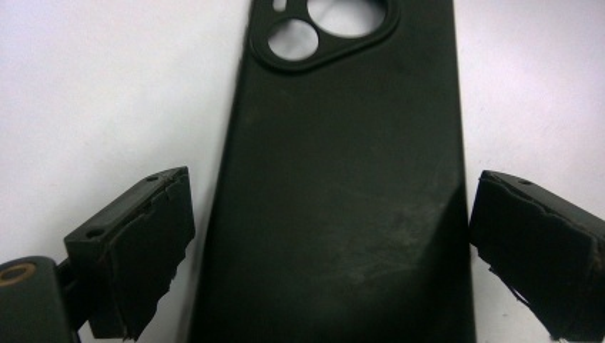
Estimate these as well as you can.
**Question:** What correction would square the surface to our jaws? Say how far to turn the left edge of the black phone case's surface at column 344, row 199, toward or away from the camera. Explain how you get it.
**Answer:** Normal (right, down, forward): (0.01, -0.25, -0.97)
Line between the fingertips: (1.00, 0.00, 0.00)
Result: turn it away from the camera by 1°

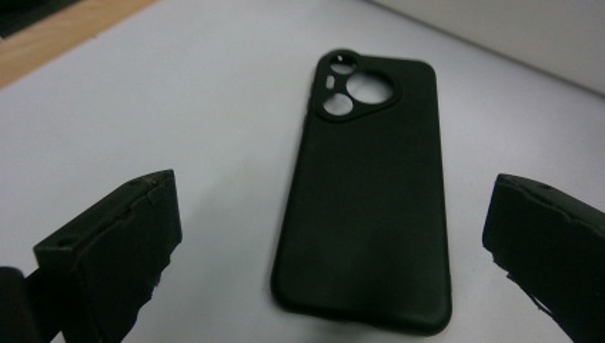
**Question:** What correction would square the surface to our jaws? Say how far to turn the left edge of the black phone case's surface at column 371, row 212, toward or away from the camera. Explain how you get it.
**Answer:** Normal (right, down, forward): (-0.02, -0.50, -0.87)
Line between the fingertips: (1.00, 0.00, 0.00)
Result: turn it toward the camera by 1°

